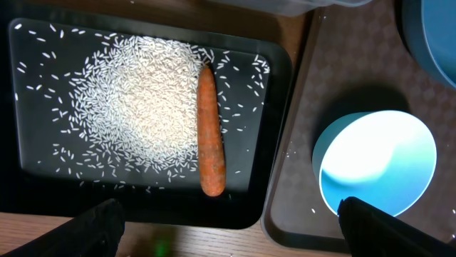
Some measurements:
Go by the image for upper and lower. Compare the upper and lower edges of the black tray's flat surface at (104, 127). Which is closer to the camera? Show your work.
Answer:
Normal (right, down, forward): [0.07, 0.27, -0.96]
Result: the upper edge
